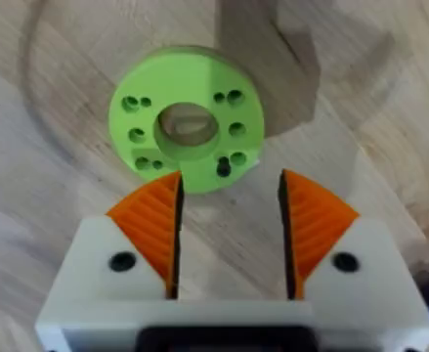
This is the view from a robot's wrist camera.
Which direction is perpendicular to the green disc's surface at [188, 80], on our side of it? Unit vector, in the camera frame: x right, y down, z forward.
x=-0.01, y=0.54, z=-0.84
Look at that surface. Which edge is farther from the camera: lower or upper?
The lower edge
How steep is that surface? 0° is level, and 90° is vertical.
1°
